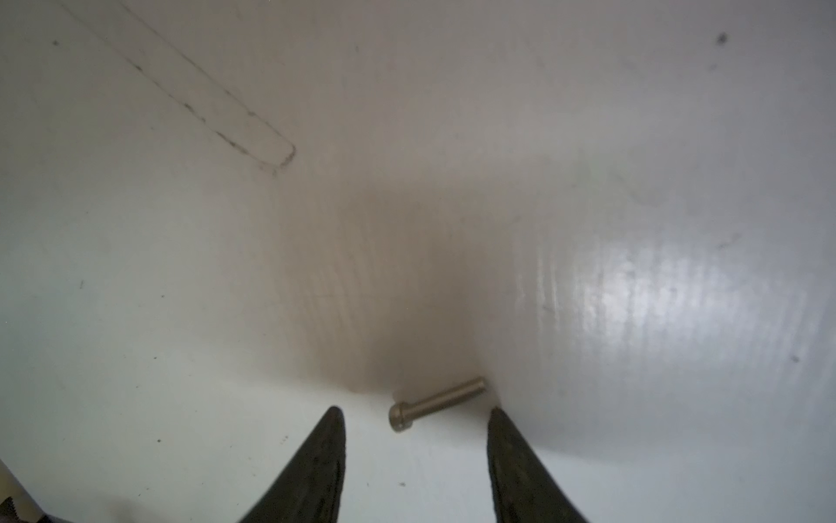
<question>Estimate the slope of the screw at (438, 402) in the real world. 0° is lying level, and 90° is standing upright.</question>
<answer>2 degrees</answer>
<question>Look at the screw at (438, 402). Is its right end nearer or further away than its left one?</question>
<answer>nearer</answer>
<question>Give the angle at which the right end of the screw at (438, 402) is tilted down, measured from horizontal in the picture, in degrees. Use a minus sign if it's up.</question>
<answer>-21</answer>
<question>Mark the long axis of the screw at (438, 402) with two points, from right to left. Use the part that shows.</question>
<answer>(486, 383) and (389, 421)</answer>
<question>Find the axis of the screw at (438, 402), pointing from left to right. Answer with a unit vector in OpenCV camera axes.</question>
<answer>x=0.81, y=-0.47, z=-0.36</answer>
